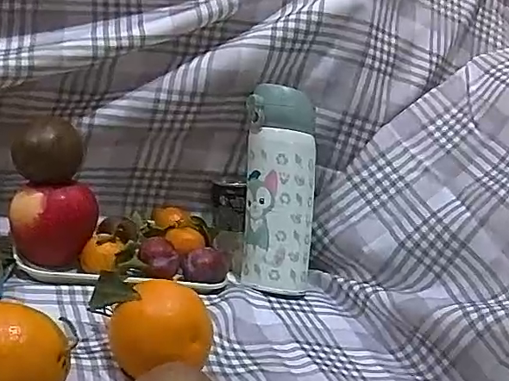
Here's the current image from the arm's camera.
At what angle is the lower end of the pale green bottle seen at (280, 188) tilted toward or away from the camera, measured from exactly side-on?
Toward the camera by 3°.
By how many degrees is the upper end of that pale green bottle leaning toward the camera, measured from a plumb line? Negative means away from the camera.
-17
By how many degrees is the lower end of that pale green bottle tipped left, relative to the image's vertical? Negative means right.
2
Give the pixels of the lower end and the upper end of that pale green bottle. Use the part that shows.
(273, 293) and (280, 83)
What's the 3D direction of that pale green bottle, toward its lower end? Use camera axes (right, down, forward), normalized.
x=-0.08, y=1.00, z=-0.03
